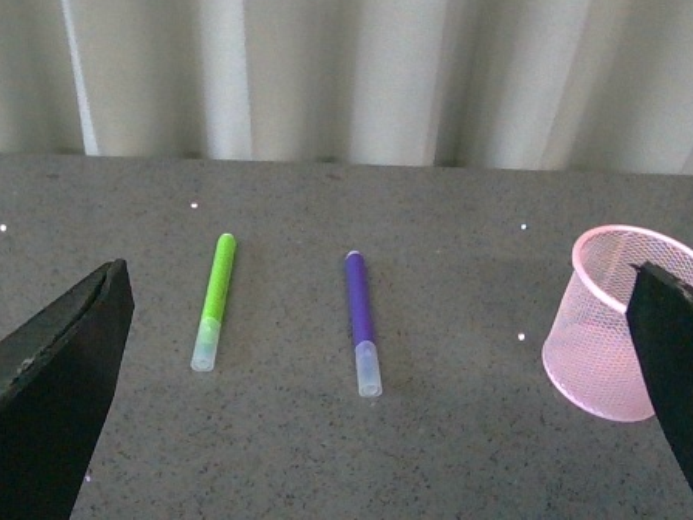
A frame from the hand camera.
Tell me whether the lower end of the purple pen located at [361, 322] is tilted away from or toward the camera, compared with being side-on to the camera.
toward
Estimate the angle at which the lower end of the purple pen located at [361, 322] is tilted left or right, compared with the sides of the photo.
right by 7°
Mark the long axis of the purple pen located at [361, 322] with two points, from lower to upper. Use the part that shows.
[371, 397] and [352, 251]
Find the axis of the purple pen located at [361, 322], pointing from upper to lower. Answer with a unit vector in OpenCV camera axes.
[0.08, 0.68, -0.73]
